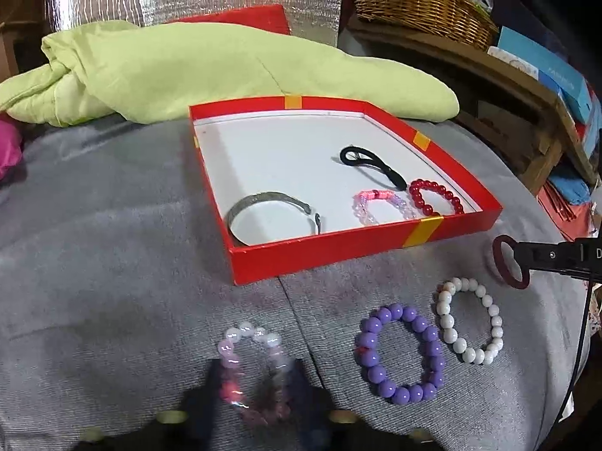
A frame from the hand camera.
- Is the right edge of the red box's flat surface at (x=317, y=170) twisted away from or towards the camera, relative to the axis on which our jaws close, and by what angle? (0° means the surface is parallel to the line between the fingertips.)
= towards the camera by 2°
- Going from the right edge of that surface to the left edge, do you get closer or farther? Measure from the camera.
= closer
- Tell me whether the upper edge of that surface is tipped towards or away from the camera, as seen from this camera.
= away from the camera
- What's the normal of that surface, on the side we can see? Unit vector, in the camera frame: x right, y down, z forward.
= (0.11, -0.73, -0.67)
